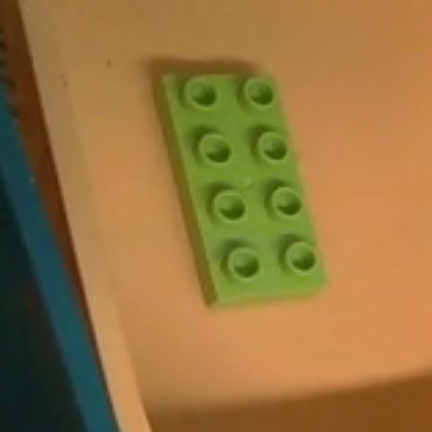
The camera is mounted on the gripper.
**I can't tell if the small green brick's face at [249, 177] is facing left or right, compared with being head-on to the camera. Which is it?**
right

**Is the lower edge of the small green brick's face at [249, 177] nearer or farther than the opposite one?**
nearer

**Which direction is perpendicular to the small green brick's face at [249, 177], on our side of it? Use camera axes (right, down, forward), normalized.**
[0.32, -0.37, -0.87]

